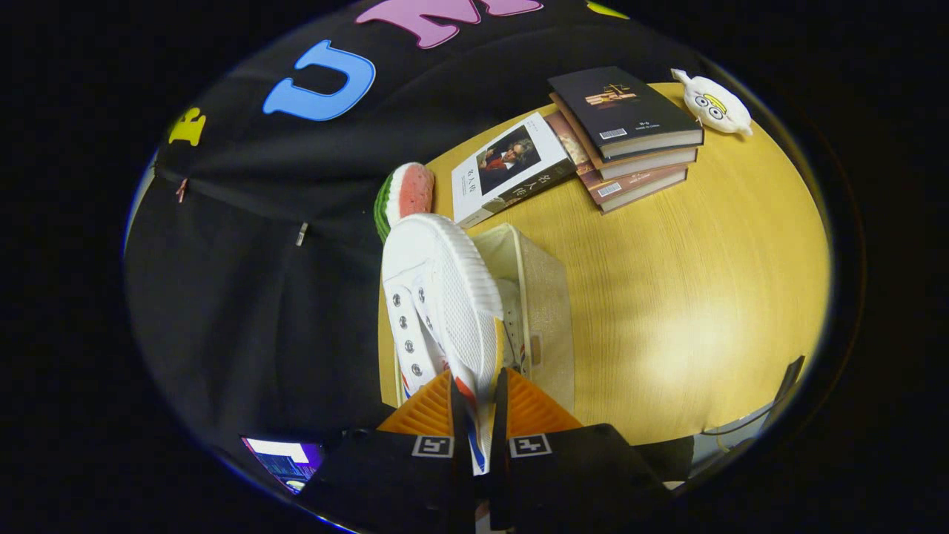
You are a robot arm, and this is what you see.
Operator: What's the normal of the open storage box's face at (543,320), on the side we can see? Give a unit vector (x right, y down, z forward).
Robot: x=0.81, y=-0.19, z=-0.55
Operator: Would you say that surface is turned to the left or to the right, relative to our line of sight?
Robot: Right.
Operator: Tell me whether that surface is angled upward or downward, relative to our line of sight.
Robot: Up.
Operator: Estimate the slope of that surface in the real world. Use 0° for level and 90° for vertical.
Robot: 85 degrees.
